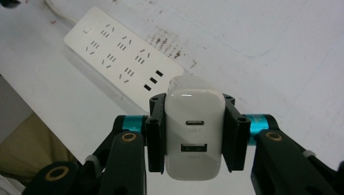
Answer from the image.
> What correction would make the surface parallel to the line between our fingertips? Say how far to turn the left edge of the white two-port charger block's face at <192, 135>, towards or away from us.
0 deg
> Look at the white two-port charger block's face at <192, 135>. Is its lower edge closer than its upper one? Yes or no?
No
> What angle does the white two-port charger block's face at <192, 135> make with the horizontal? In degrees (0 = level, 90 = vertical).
30 deg
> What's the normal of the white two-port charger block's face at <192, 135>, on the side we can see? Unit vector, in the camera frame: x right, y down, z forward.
x=0.01, y=0.25, z=-0.97
